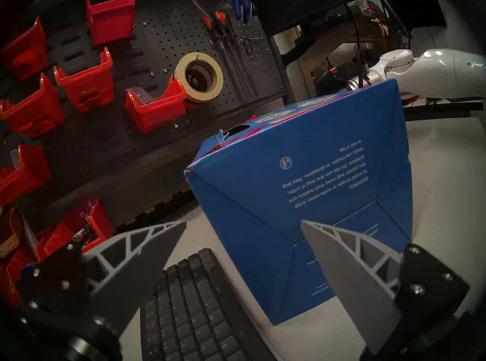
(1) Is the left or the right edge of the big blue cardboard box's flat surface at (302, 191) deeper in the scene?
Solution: right
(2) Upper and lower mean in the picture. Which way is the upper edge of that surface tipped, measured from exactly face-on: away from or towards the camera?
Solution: towards
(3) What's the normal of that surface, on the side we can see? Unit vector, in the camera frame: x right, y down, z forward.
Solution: [0.14, 0.24, -0.96]
